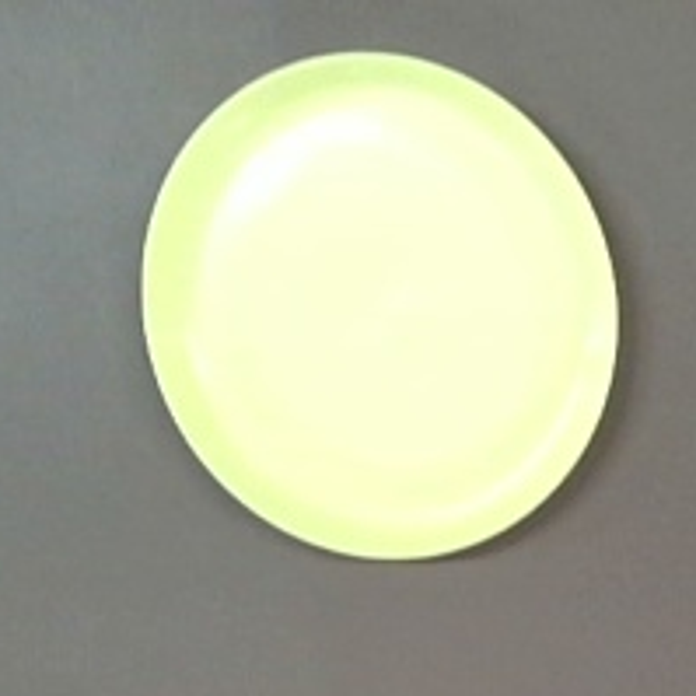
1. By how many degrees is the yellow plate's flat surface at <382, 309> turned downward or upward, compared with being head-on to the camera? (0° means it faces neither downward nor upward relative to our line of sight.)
0 degrees.
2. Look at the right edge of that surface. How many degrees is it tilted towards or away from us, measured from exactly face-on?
Towards by 12 degrees.
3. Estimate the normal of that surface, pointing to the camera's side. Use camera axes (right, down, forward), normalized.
x=-0.22, y=0.02, z=-0.97
